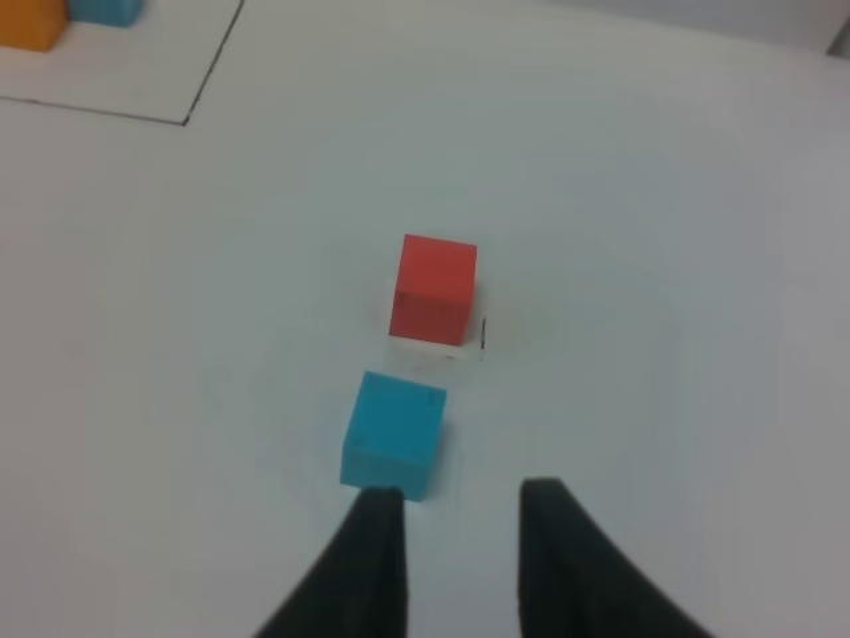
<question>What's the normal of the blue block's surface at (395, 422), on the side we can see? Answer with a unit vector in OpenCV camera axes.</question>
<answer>x=0.09, y=-0.56, z=-0.82</answer>
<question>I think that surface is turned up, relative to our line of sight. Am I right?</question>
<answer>Yes</answer>
